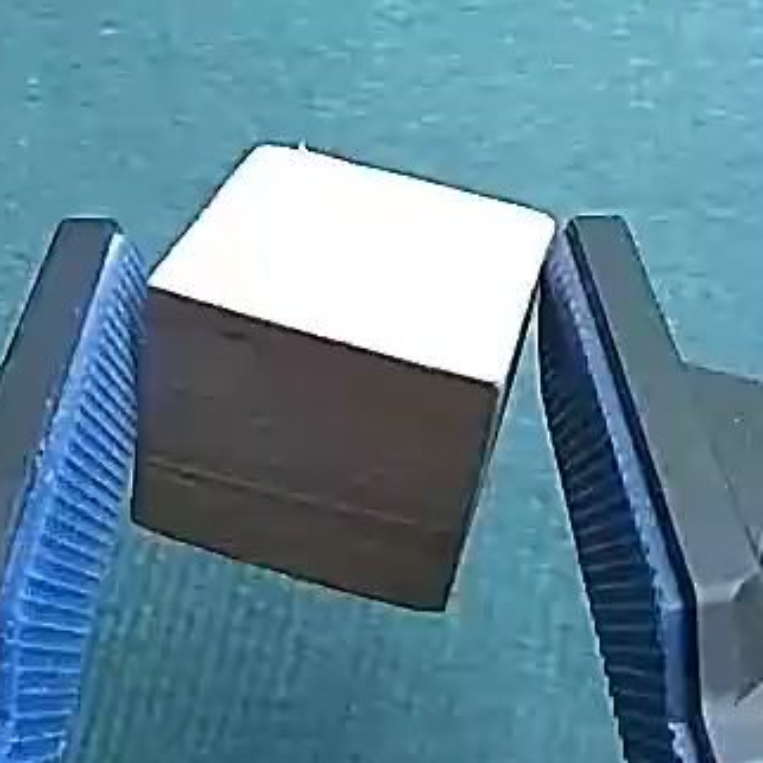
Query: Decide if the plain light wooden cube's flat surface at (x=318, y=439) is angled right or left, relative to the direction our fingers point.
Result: Left.
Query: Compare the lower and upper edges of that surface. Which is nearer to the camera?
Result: Upper.
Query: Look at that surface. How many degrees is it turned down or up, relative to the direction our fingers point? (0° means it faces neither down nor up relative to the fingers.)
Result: 1° down.
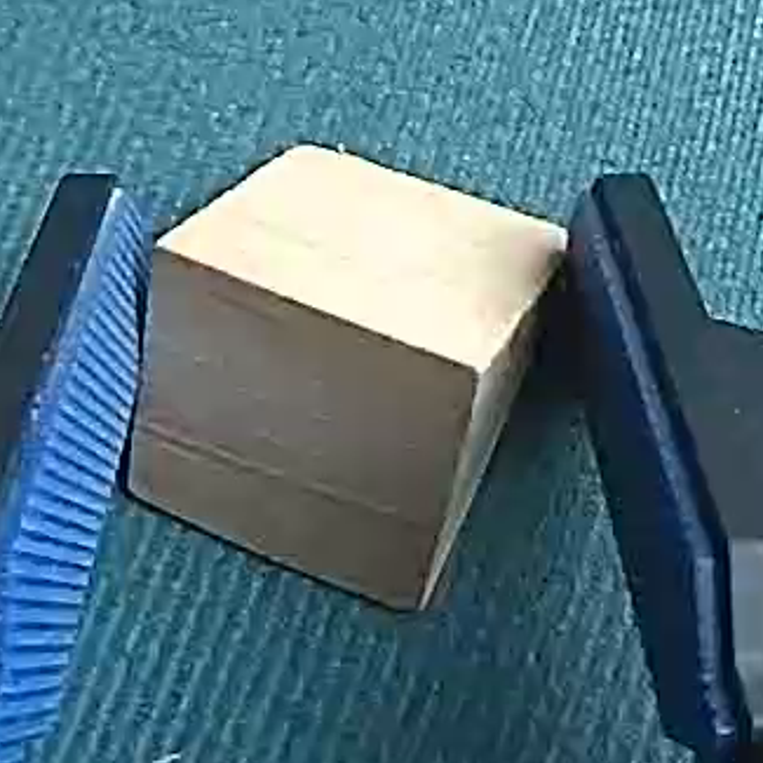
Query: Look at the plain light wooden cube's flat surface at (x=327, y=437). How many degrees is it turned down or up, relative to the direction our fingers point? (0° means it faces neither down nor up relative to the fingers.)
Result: 5° up.
